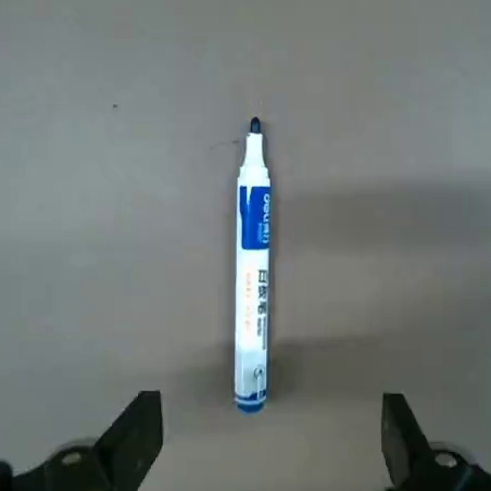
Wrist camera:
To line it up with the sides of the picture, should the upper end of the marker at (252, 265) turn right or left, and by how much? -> 0°
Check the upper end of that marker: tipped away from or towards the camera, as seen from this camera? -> towards
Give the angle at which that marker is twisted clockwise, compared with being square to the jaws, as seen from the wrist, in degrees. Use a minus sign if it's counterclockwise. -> 2
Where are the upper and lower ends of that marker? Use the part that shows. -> (253, 117) and (251, 412)
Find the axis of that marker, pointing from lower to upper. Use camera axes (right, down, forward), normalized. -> [0.01, -0.99, -0.13]
